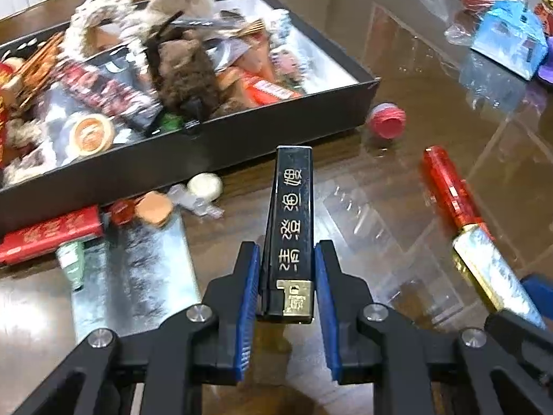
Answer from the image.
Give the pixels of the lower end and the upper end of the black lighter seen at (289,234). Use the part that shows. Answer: (285,322) and (292,146)
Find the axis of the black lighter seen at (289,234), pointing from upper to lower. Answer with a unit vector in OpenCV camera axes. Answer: [-0.06, 0.86, -0.50]
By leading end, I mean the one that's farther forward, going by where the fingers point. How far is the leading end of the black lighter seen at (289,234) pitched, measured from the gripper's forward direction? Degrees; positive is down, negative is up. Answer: -37
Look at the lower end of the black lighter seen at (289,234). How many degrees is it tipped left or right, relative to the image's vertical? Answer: 2° left.
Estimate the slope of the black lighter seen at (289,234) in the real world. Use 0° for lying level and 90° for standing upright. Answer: 3°.
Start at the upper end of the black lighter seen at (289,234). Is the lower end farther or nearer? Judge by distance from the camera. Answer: Nearer.
